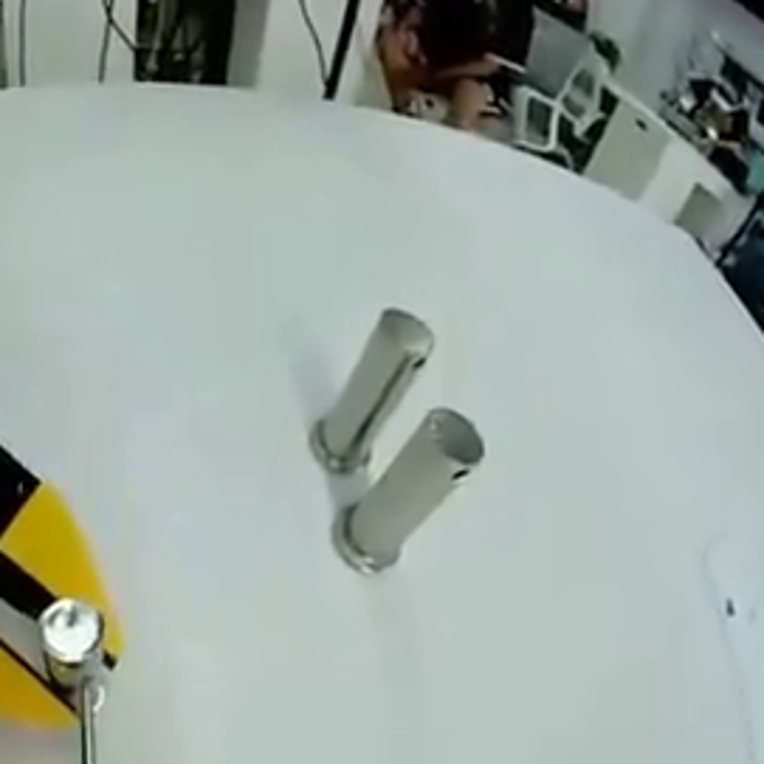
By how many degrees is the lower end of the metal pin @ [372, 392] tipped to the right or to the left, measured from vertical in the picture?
30 deg left
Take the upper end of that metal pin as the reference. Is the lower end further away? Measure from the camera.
Yep
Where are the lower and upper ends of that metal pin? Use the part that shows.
[326, 467] and [414, 316]
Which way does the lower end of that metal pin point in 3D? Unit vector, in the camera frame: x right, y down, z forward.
(-0.42, 0.67, 0.62)
